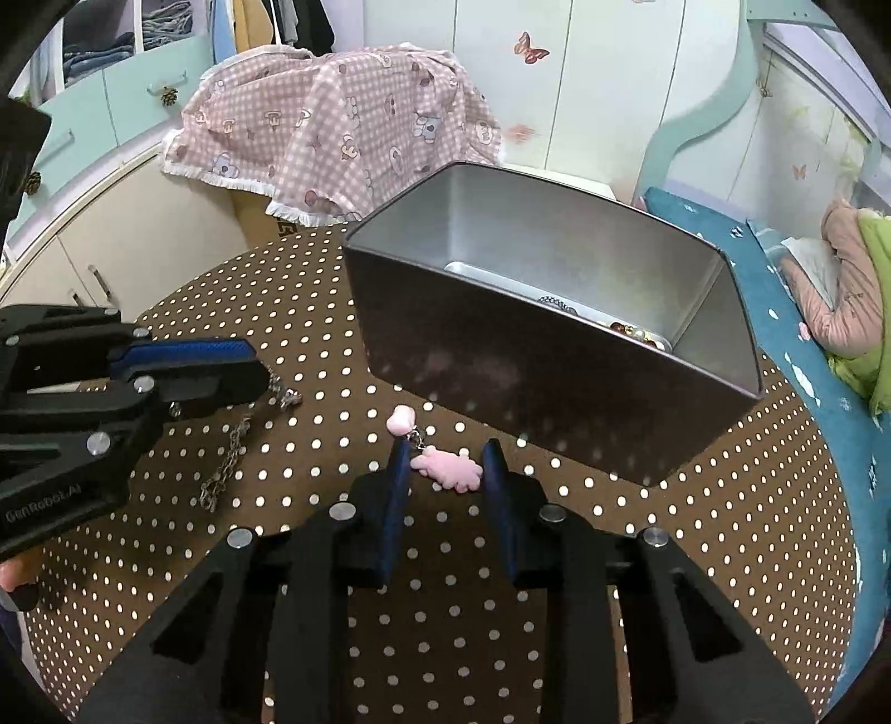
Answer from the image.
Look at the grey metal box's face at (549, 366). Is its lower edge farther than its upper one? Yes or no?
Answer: Yes
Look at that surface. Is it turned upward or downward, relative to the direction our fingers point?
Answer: Downward
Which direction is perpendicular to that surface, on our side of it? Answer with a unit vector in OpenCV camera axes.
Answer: (-0.44, 0.70, -0.56)
